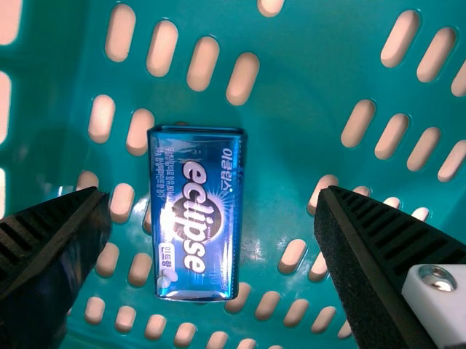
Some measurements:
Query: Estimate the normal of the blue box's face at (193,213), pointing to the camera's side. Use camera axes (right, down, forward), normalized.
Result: [0.01, 0.26, -0.96]
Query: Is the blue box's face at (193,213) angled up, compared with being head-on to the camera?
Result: Nope
